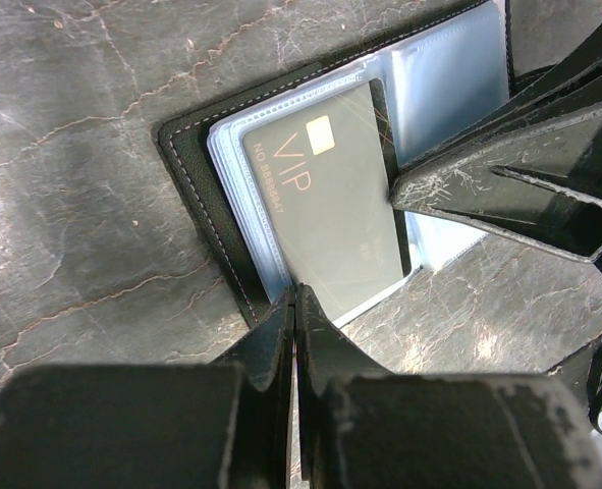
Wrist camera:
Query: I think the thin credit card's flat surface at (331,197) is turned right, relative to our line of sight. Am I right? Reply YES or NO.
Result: YES
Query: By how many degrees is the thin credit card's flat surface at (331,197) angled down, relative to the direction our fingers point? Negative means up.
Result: -28
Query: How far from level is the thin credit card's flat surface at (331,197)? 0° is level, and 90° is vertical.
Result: 2°
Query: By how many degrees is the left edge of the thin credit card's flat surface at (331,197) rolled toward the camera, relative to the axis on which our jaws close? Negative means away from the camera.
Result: 29
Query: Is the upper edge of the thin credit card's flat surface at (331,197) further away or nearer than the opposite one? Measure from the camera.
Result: nearer
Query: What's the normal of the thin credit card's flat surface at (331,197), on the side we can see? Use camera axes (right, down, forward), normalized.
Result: (0.49, 0.31, -0.81)
